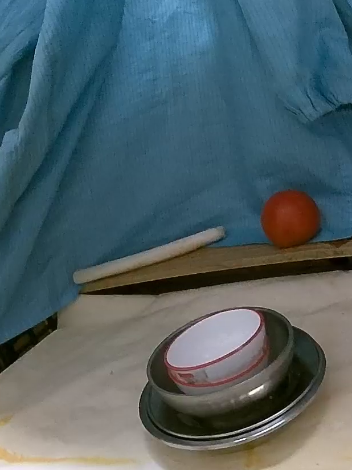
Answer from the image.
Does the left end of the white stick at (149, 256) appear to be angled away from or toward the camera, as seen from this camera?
Away.
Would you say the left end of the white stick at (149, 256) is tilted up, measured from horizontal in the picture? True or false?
False.
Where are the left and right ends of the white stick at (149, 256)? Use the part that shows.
(73, 281) and (226, 234)
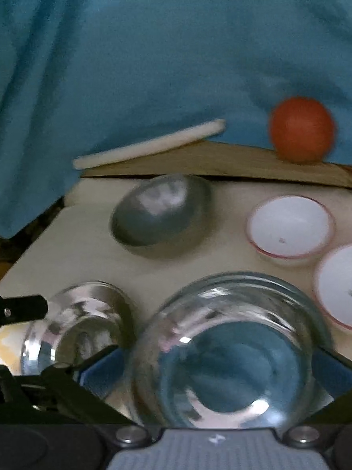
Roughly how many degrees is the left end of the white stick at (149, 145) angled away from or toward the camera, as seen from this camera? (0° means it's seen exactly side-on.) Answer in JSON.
{"direction": "away", "degrees": 25}
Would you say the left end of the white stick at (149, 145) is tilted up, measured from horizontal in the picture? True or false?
False.
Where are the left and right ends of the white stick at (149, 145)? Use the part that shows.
(74, 170) and (226, 128)
